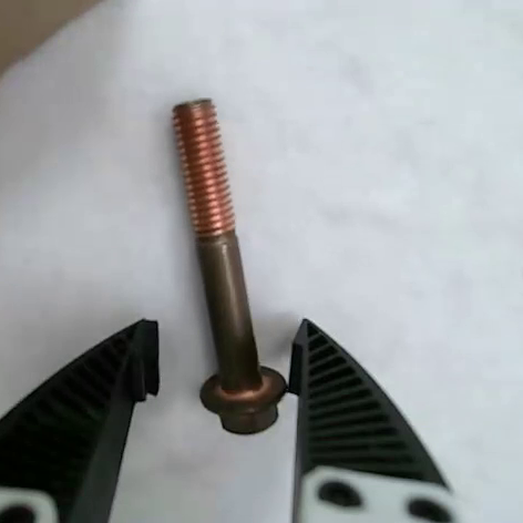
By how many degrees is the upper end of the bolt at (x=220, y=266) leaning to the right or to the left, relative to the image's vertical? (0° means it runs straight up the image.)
10 degrees left
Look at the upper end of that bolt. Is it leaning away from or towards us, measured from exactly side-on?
towards
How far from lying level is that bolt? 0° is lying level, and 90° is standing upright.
4 degrees
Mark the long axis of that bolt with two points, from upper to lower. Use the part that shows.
(x=191, y=101) and (x=250, y=433)
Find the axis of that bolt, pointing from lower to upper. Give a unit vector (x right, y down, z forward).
[-0.15, -0.95, -0.27]
